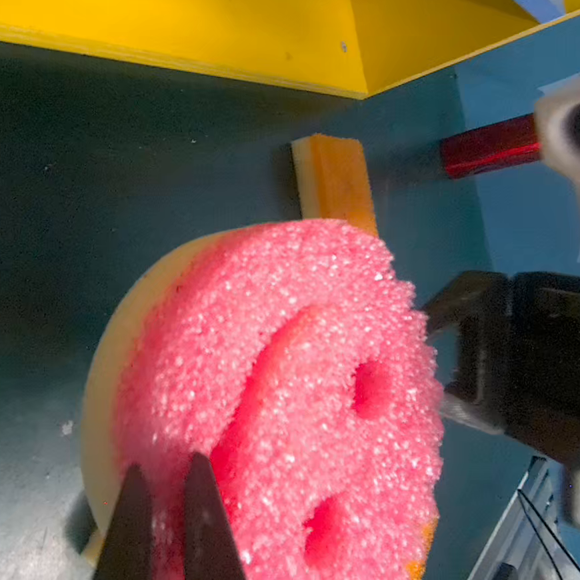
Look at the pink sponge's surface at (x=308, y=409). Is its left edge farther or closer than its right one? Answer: Closer.
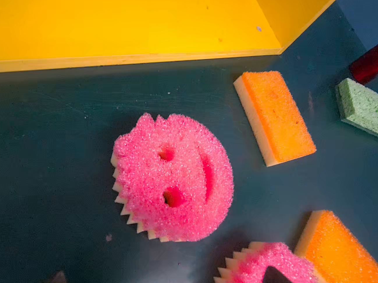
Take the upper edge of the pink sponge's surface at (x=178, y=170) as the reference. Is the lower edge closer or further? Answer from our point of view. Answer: Closer.
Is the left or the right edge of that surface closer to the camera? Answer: Left.
